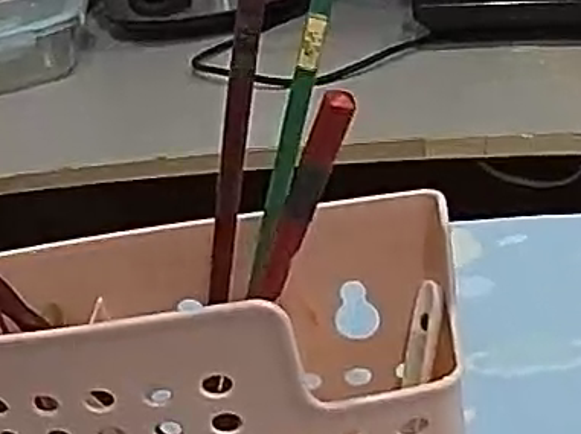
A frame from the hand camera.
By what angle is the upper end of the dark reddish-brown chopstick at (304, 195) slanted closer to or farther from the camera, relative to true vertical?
closer to the camera by 18°
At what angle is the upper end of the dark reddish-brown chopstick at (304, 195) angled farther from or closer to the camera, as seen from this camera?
closer to the camera by 38°
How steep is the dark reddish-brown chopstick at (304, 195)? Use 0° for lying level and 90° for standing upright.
61°
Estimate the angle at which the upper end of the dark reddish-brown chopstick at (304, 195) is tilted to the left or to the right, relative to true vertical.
to the right by 24°
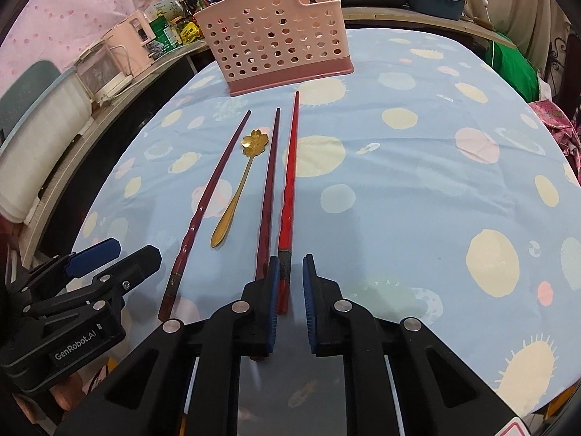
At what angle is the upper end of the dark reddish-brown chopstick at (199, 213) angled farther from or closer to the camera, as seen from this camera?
farther from the camera by 30°
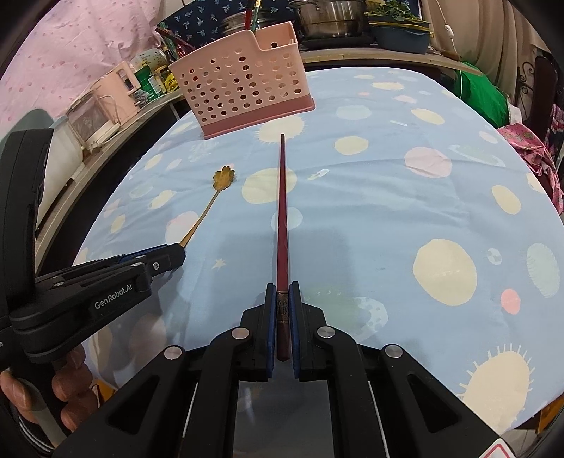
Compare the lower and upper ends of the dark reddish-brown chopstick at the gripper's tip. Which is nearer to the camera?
the lower end
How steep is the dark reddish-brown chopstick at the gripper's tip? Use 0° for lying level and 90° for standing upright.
4°
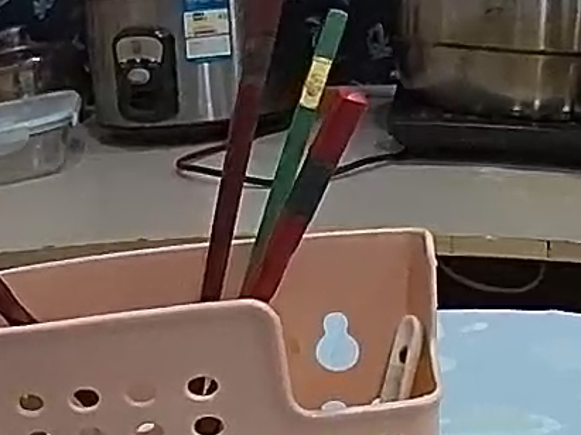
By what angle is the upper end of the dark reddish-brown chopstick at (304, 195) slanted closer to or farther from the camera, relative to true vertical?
closer to the camera by 18°
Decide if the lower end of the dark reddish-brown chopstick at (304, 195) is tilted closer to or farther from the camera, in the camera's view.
farther from the camera
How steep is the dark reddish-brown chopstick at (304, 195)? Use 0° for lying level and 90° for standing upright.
60°
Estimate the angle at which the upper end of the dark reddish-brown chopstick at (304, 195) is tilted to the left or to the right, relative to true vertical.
to the right by 25°
